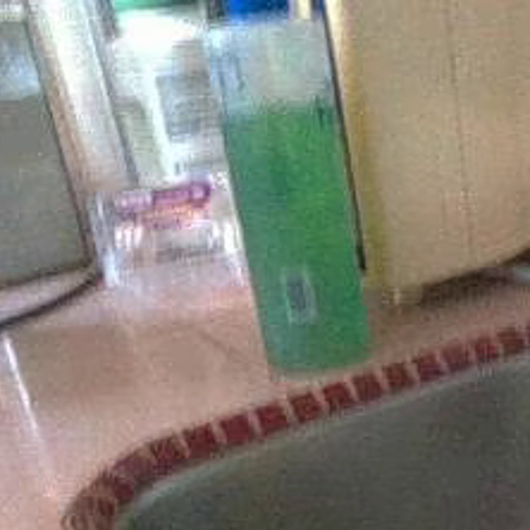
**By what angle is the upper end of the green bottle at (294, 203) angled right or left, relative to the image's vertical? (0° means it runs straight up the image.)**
9° left.

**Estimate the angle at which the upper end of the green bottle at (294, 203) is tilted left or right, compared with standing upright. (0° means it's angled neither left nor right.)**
1° right.

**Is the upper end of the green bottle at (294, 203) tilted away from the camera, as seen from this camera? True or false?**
False.

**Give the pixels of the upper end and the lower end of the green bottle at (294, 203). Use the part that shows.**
(265, 19) and (319, 368)

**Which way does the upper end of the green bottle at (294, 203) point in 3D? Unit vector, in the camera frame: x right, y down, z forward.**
[-0.15, -0.97, -0.21]

